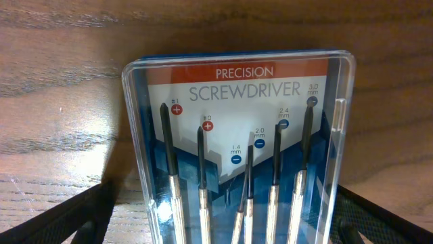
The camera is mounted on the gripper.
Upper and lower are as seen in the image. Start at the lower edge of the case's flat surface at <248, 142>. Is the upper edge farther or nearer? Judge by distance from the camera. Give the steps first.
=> Normal (right, down, forward): [0.05, 0.28, -0.96]
Result: Nearer.
